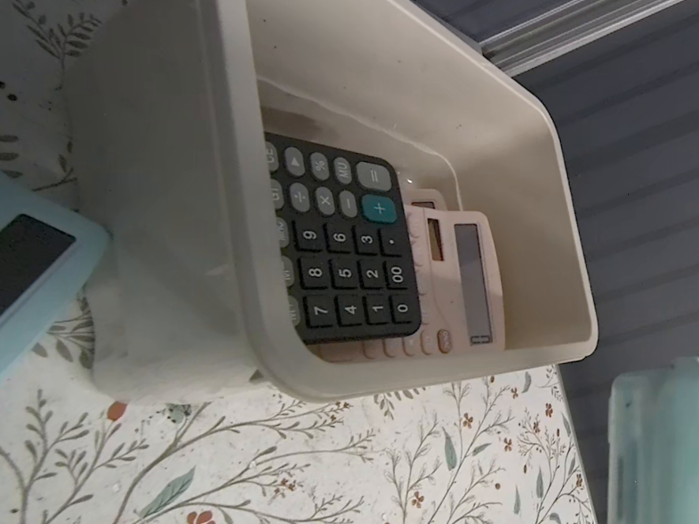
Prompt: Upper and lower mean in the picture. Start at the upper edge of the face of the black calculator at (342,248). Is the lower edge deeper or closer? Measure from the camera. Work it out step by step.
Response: Normal (right, down, forward): (0.55, -0.31, -0.77)
Result: Closer.

